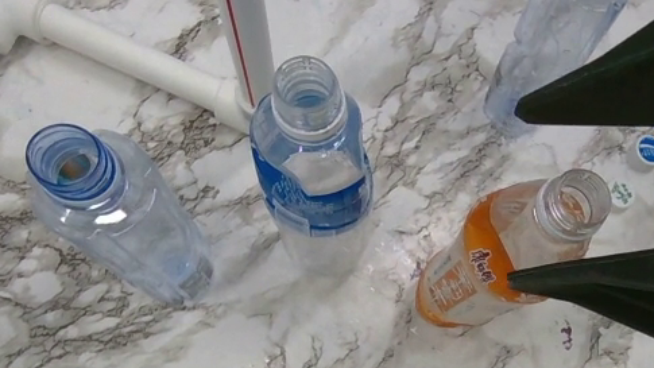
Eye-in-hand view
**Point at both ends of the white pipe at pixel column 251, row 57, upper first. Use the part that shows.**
column 243, row 0 and column 258, row 110

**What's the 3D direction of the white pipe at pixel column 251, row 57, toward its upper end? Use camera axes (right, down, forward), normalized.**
[0.05, -0.41, -0.91]

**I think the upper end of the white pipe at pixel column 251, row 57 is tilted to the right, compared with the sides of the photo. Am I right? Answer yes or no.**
no

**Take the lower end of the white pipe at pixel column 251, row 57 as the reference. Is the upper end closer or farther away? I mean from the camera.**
closer

